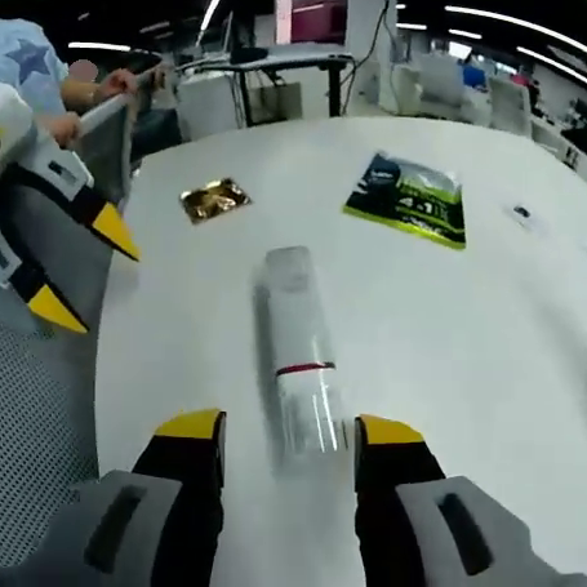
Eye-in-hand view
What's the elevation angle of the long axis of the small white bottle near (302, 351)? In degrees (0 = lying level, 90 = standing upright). 2°
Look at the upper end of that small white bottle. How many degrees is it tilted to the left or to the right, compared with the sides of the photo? 8° left
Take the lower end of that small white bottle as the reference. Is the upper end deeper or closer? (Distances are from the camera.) Deeper
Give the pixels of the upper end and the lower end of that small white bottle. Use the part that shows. (287, 247) and (315, 454)
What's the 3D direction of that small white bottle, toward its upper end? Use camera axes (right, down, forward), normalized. (-0.11, -0.79, 0.60)
